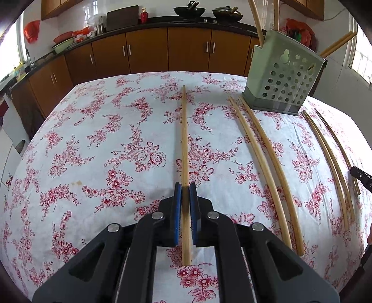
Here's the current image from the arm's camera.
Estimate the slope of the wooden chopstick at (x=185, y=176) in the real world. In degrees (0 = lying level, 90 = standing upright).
0°.
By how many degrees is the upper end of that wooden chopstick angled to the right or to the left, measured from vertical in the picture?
Left by 1°.
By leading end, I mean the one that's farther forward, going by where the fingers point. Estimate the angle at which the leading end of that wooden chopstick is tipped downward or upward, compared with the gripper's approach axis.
Up by 36°.
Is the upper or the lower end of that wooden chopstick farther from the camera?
Upper.
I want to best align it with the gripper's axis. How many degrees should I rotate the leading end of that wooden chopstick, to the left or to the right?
Turn it right by 1°.
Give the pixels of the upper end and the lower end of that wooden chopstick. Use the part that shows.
(x=184, y=85) and (x=186, y=265)
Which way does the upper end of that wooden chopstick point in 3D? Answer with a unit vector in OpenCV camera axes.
x=-0.01, y=-0.78, z=0.62
